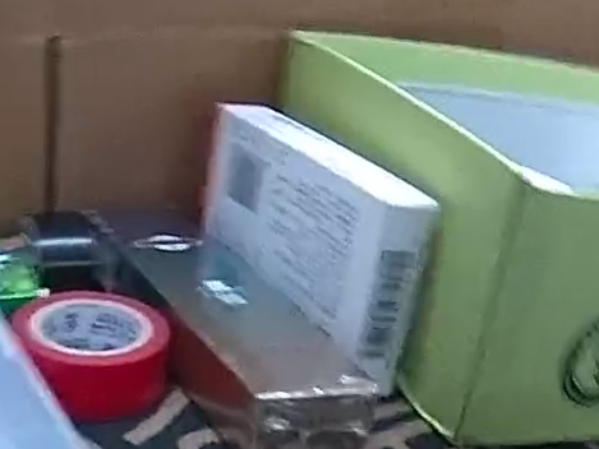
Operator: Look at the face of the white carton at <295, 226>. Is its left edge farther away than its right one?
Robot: Yes
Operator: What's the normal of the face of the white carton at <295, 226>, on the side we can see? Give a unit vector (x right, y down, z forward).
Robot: (-0.86, -0.01, -0.52)
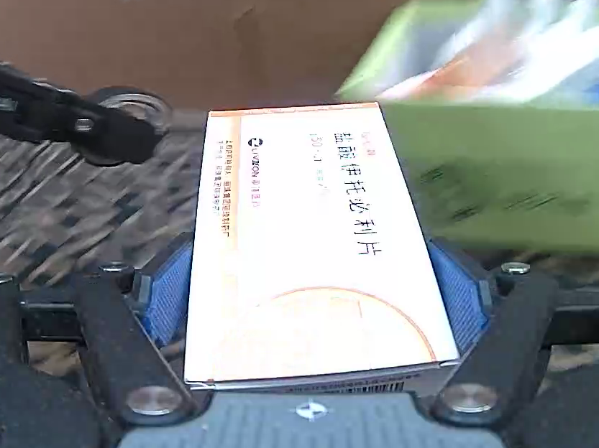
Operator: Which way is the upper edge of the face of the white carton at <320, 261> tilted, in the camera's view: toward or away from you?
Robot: Away
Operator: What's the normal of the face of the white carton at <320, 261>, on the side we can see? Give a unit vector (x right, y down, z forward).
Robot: (-0.07, -0.68, -0.73)
